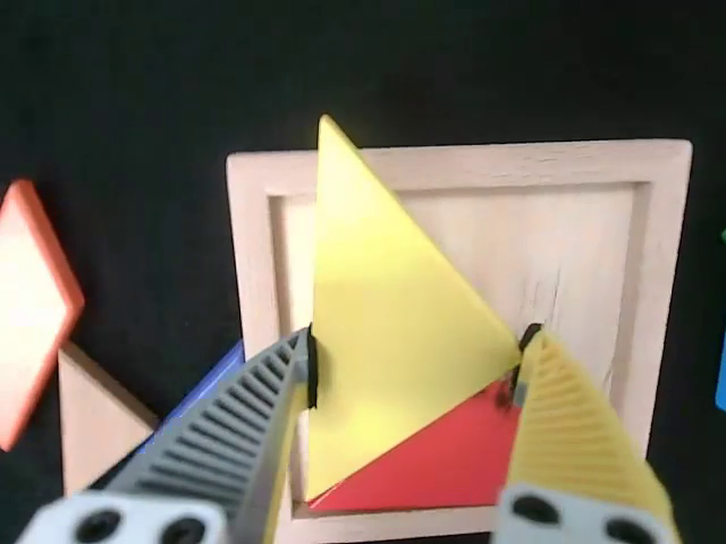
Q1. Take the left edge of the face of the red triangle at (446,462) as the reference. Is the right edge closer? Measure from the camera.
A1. No

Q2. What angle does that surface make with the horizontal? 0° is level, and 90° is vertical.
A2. 4°

